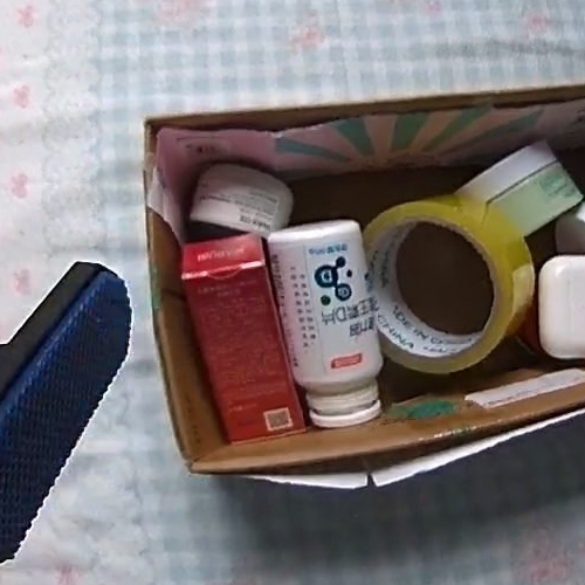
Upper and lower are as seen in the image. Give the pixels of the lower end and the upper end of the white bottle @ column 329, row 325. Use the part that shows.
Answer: column 346, row 428 and column 313, row 222
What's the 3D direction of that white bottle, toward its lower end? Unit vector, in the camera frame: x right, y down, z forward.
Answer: x=0.14, y=0.97, z=0.19
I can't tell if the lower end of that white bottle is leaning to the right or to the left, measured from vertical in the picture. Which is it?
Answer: Right
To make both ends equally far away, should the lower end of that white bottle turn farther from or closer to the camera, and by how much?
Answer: Turn it 14 degrees closer to the camera
